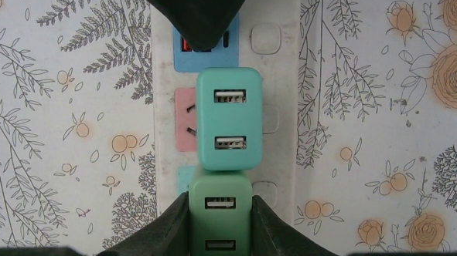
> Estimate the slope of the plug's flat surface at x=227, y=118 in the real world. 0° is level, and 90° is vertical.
3 deg
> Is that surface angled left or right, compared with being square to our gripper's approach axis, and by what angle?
8 deg right
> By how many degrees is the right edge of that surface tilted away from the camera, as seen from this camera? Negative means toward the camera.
6
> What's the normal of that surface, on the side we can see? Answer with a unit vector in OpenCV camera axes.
(0.11, 0.01, -0.99)
